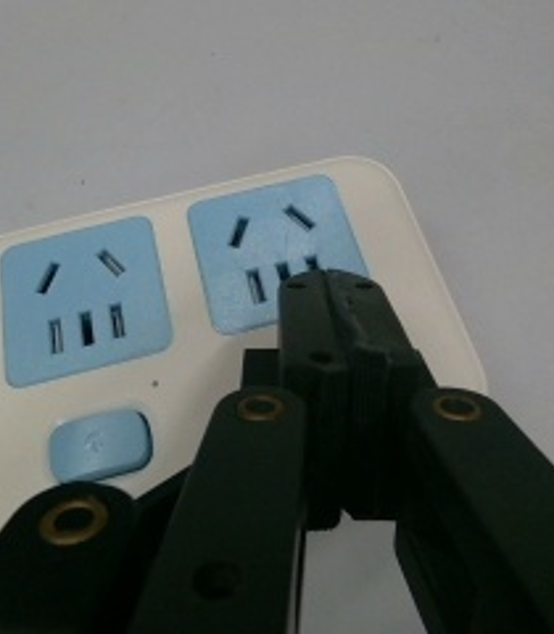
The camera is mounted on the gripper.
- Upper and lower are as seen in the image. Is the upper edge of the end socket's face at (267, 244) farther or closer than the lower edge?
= Farther.
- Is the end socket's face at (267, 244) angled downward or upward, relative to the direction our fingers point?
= Up.
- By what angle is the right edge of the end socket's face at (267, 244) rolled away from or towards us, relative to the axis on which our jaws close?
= 1° towards.
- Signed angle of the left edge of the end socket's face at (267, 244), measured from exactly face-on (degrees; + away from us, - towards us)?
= 4
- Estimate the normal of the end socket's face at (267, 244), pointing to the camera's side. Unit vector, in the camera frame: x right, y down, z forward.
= [-0.04, -0.45, -0.89]
